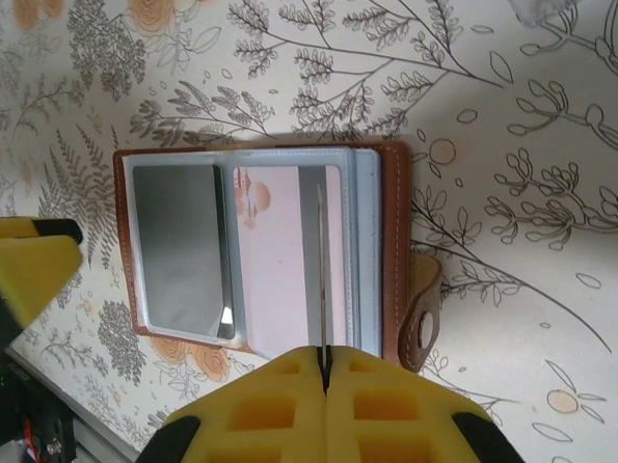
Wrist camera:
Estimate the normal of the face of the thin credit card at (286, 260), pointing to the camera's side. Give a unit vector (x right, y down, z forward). x=-0.58, y=0.20, z=-0.79
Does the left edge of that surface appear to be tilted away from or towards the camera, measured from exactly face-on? Away
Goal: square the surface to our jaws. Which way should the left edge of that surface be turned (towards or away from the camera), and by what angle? Turn it 34 degrees towards the camera
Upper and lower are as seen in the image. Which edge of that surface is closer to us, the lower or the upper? Upper
